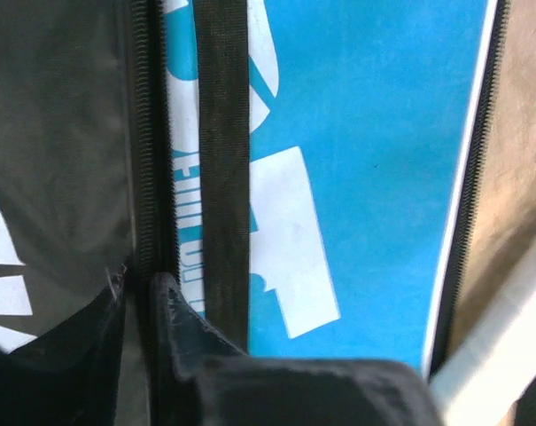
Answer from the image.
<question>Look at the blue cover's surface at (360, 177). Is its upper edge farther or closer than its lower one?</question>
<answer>closer</answer>
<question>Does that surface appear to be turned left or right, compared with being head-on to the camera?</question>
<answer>right</answer>
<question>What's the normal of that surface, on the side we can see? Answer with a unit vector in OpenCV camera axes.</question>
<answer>(0.26, 0.29, -0.92)</answer>
